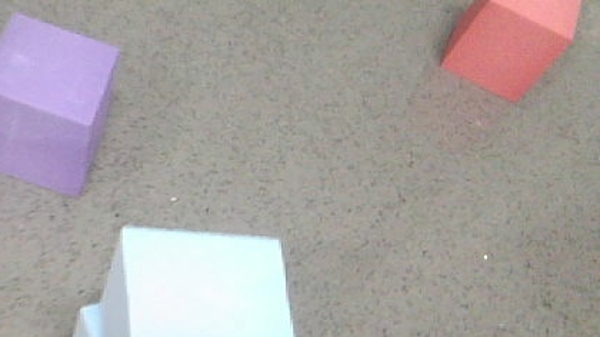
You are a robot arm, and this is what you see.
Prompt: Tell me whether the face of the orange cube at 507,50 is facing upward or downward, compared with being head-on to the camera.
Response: Down

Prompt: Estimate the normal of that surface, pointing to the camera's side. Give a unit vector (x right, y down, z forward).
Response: x=-0.30, y=0.64, z=-0.71

